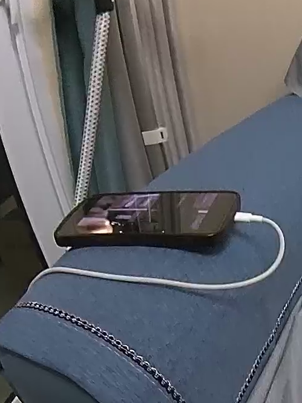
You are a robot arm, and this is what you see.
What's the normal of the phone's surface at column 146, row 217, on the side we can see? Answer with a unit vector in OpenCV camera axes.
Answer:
(-0.19, -0.87, -0.45)
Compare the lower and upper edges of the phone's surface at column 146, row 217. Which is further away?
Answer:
upper
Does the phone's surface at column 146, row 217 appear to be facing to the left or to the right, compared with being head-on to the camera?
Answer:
left
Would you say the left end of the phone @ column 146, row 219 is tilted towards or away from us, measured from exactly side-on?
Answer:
away
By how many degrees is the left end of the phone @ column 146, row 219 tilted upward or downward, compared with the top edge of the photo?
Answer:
down by 1 deg
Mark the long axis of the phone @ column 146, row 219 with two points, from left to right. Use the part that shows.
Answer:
column 53, row 224 and column 240, row 220
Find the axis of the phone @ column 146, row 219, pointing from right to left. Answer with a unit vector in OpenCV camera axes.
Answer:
(-0.93, 0.00, 0.38)
